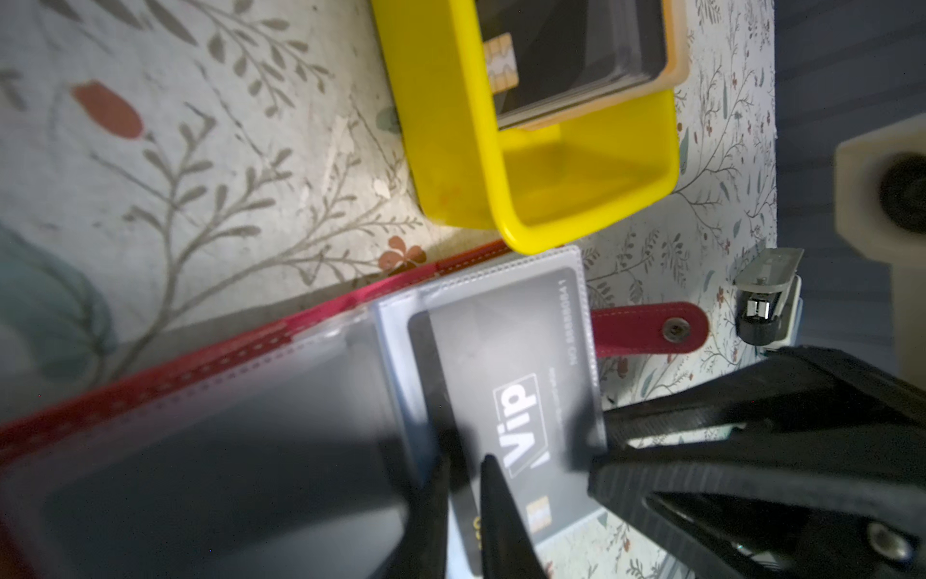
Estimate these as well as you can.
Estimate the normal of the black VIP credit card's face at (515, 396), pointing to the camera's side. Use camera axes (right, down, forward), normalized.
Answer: [0.36, 0.10, -0.93]
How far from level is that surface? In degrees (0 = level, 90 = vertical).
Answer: 17 deg
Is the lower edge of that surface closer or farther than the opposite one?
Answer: farther
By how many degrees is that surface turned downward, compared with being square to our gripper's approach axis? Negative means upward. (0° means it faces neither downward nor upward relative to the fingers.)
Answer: -20
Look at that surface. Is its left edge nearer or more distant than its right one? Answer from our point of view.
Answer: nearer
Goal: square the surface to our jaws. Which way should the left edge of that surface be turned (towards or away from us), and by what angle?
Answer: turn it 21 deg away from us
